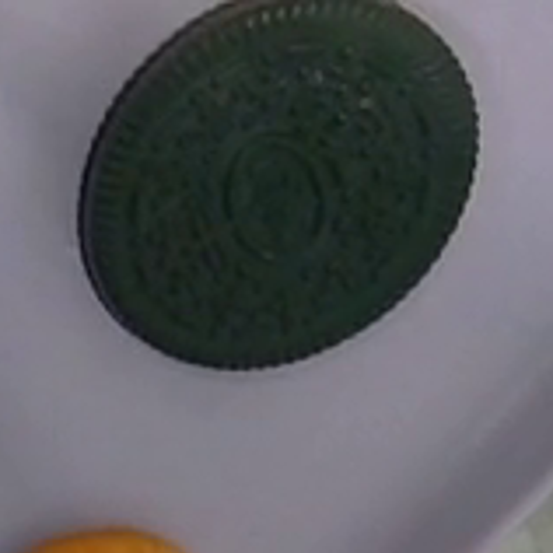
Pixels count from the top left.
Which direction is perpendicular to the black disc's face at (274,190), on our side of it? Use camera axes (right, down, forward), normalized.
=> [0.27, 0.23, -0.93]
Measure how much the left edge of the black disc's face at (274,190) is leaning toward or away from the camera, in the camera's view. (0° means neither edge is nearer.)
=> 16 deg toward the camera.
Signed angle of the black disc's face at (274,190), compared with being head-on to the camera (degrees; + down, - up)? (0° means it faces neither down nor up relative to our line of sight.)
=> 11
